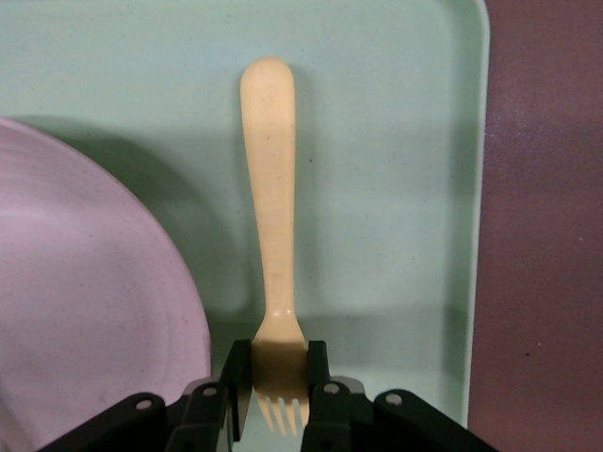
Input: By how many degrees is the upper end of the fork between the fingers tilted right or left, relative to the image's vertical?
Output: left by 3 degrees
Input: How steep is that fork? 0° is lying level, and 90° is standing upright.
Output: 4 degrees
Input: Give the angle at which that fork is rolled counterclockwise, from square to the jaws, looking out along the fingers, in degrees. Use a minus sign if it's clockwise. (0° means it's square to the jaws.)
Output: 1
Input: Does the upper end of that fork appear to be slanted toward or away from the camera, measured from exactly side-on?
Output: toward the camera
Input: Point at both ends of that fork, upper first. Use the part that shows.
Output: (266, 57) and (284, 435)
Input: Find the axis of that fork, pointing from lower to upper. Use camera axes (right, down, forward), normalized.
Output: [-0.04, -0.99, -0.13]
